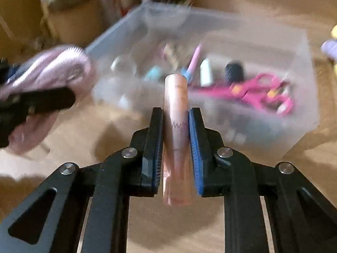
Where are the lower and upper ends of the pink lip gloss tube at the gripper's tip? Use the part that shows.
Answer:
column 177, row 205 and column 176, row 73
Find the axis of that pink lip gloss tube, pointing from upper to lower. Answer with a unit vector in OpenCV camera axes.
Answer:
[-0.01, 0.94, -0.33]
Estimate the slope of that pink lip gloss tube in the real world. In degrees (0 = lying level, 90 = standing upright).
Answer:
13°.
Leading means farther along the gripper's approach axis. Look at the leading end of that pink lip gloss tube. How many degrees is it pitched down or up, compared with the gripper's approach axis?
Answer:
Up by 38°.
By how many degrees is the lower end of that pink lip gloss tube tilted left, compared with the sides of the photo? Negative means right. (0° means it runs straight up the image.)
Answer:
-1
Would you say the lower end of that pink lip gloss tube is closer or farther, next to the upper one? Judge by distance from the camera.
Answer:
Closer.
